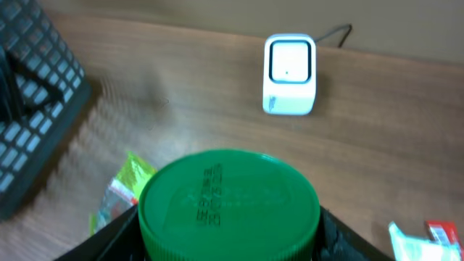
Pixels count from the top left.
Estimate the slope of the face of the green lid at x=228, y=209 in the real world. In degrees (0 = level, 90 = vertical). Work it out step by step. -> Normal (right, down, forward): (0.03, -0.87, -0.50)
Up: (-0.09, -0.48, -0.87)
Result: 32°
